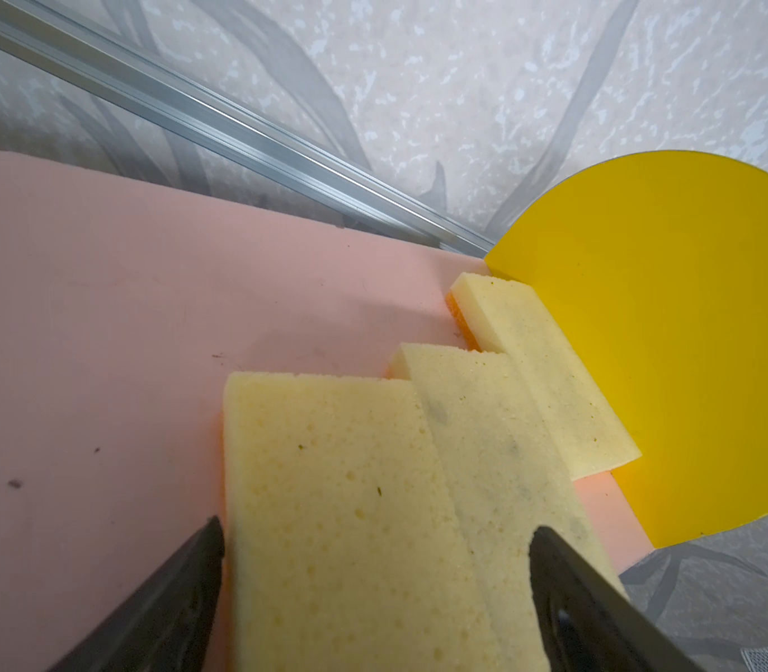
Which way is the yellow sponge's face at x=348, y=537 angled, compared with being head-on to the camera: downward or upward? upward
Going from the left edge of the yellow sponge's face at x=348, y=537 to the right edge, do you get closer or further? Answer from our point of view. further
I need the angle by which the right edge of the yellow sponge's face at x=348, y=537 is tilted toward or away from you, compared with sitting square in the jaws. away from me by 25 degrees
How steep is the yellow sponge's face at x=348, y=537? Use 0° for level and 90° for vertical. 3 degrees
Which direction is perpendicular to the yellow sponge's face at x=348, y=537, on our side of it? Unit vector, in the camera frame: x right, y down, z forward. x=0.45, y=-0.61, z=-0.66
